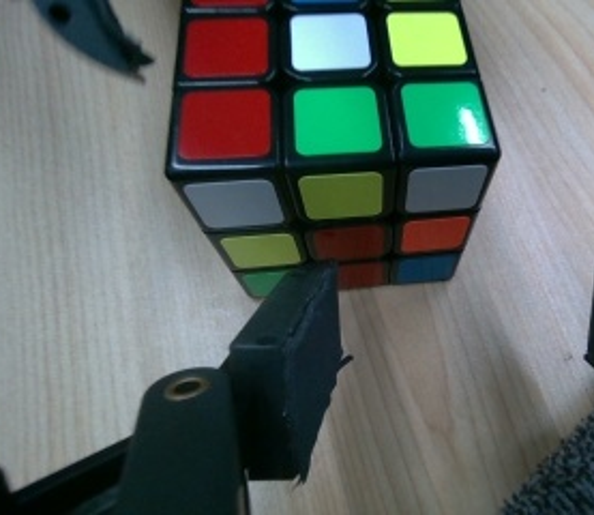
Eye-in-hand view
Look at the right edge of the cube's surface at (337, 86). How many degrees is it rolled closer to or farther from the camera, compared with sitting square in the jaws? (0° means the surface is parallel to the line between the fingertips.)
6 degrees farther from the camera.
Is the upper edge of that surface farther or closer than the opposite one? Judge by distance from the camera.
Farther.
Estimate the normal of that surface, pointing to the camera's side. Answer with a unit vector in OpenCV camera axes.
x=-0.13, y=-0.39, z=-0.91
